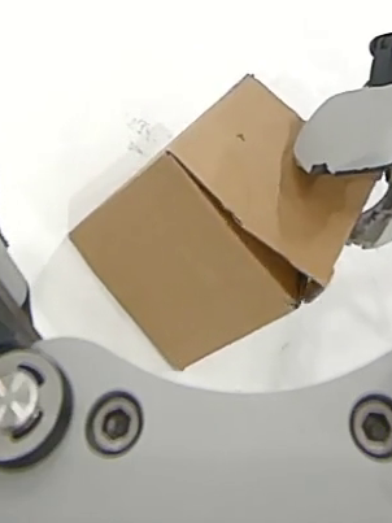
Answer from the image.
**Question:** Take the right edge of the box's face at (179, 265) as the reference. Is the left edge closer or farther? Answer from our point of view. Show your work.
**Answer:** Normal (right, down, forward): x=-0.47, y=0.54, z=-0.70
Result: Farther

